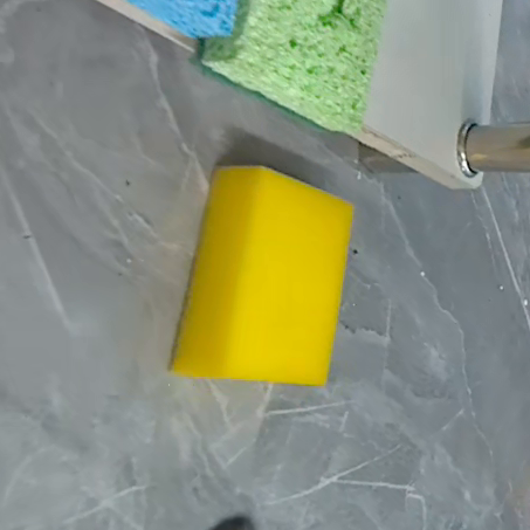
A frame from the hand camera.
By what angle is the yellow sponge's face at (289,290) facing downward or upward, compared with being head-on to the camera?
Down by 4°
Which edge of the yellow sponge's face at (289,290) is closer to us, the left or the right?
Left
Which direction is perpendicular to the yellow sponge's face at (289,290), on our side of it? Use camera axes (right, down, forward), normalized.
[0.75, 0.03, -0.67]
